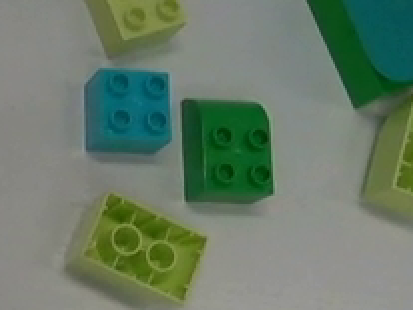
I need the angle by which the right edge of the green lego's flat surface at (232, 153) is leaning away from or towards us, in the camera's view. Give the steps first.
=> Normal (right, down, forward): x=0.45, y=-0.31, z=-0.84
Result: away by 30 degrees
